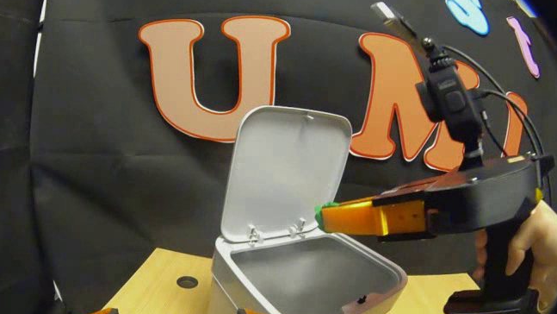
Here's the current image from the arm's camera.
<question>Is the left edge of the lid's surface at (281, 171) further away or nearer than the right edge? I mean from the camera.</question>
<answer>Nearer.</answer>
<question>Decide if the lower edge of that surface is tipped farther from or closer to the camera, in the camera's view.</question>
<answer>Farther.</answer>
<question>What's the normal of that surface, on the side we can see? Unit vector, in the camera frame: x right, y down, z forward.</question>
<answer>x=0.57, y=0.32, z=-0.75</answer>
